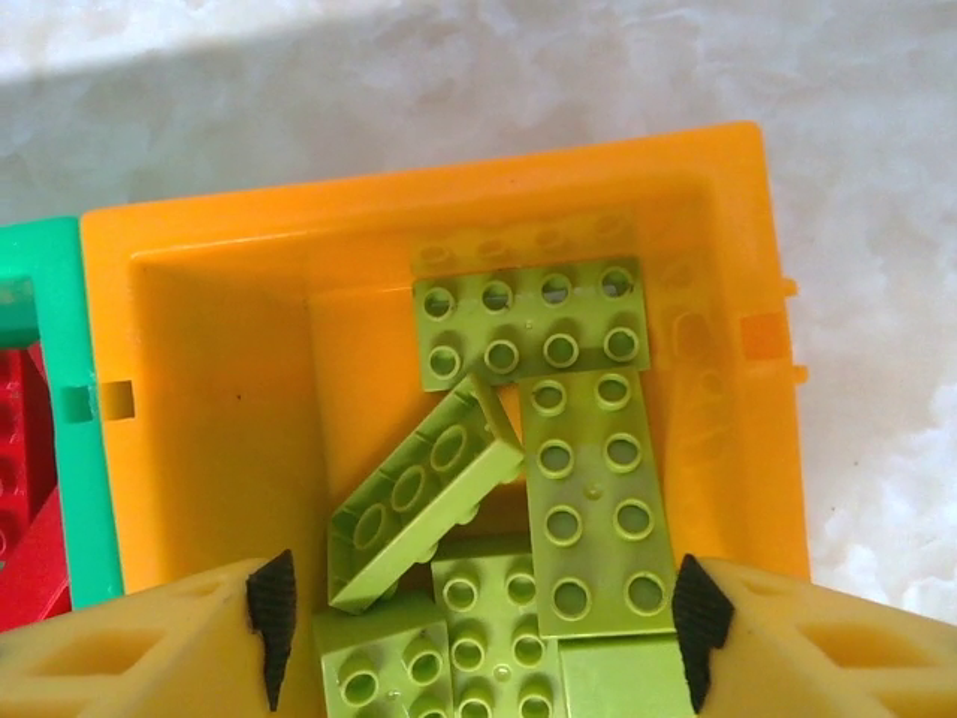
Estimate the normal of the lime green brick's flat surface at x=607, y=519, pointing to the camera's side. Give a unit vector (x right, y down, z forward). [-0.14, -0.33, -0.93]
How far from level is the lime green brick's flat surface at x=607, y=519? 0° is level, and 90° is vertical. 21°.
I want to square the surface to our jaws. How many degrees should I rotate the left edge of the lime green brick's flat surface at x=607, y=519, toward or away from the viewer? Turn it toward the viewer by 8°.
